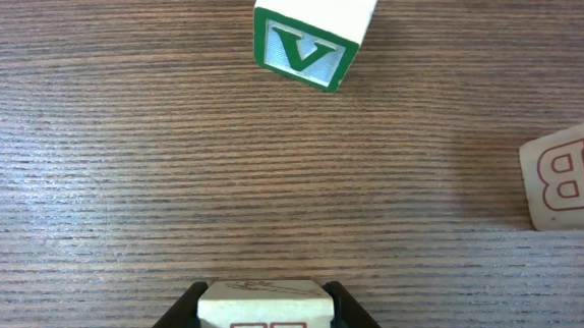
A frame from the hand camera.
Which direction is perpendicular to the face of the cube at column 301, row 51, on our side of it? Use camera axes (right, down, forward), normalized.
[-0.34, 0.91, -0.25]
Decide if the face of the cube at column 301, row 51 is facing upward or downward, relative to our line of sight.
Downward
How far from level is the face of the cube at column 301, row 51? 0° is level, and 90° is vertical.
90°
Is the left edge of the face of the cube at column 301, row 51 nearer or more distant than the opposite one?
More distant
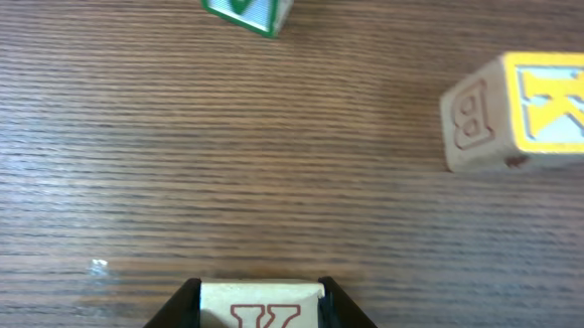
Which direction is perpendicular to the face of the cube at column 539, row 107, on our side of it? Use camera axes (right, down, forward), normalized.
[0.14, -0.20, -0.97]
